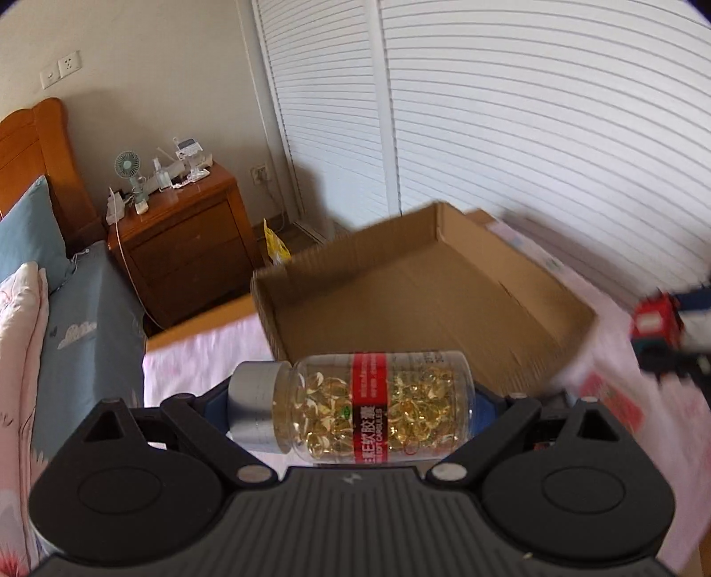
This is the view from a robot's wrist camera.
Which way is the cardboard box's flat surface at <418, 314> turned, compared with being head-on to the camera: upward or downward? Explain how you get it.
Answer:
Normal (right, down, forward): x=-0.16, y=-0.73, z=-0.66
Result: Upward.
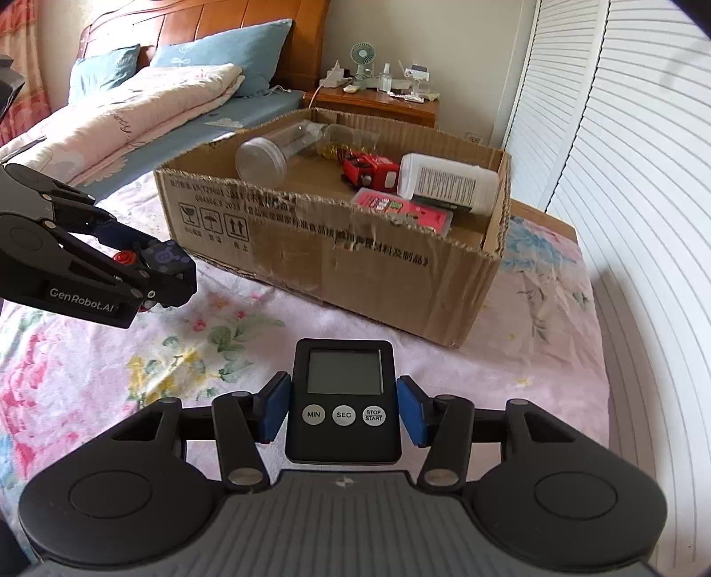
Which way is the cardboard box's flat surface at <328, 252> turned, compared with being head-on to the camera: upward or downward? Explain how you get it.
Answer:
Normal (right, down, forward): x=-0.40, y=0.59, z=-0.70
Result: Downward.
